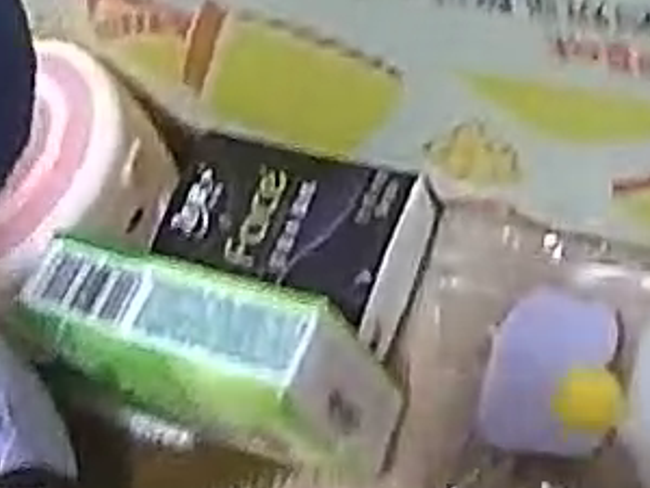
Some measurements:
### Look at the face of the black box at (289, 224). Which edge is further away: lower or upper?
The upper edge

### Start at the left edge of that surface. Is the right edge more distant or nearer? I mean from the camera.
Nearer

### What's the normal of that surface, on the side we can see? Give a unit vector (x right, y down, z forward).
(-0.37, -0.39, -0.84)

